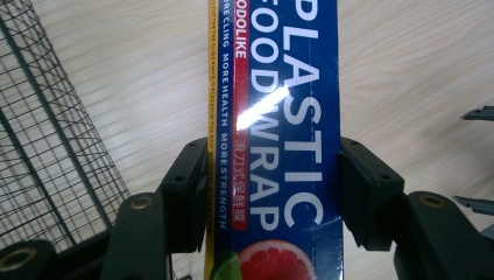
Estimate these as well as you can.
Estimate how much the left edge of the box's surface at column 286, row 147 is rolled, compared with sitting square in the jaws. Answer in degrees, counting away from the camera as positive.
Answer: -13
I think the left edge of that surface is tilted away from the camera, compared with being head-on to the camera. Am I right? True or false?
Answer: False
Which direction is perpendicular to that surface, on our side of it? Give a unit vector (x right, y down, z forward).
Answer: [0.22, -0.11, -0.97]
